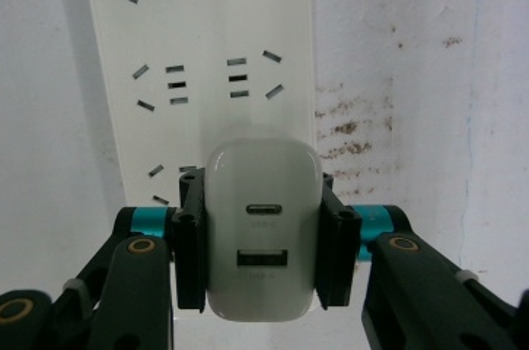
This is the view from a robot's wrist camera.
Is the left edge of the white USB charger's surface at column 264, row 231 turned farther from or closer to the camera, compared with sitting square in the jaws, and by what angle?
farther by 1 degree
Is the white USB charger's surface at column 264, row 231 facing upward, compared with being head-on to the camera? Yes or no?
no
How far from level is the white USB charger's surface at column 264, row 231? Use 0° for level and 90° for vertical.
3 degrees
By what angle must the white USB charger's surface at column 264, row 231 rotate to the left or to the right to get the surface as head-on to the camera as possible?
turn it left by 8 degrees
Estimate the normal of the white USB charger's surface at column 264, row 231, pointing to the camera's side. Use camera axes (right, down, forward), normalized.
[0.13, 0.22, -0.97]
